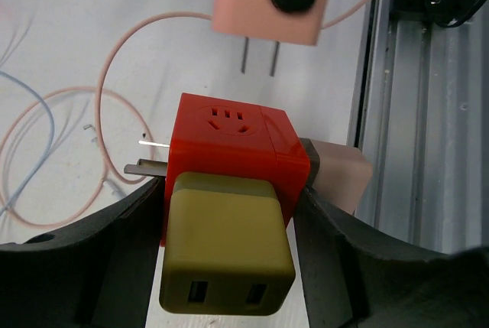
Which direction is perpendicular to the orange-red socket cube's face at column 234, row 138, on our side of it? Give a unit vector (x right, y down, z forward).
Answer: [0.21, -0.82, -0.54]
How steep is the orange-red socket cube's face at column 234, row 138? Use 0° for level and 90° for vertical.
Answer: 44°
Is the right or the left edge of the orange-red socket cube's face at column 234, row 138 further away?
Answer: Right
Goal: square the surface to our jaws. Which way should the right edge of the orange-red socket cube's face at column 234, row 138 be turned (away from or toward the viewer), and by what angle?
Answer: Turn it toward the viewer by 11°
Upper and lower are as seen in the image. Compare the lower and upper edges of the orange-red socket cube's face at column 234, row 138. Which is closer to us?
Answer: Lower
